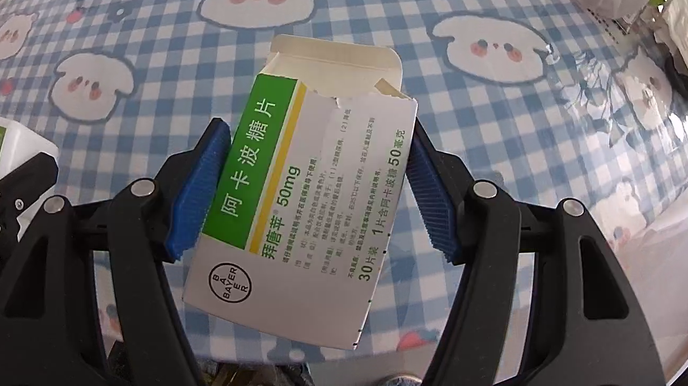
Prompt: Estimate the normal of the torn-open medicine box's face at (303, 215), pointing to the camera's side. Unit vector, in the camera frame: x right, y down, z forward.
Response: x=0.03, y=-0.06, z=-1.00

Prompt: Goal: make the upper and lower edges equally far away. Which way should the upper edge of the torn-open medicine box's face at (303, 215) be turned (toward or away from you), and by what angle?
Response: 0°

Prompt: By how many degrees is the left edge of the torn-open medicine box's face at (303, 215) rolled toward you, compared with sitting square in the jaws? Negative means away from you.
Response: -3

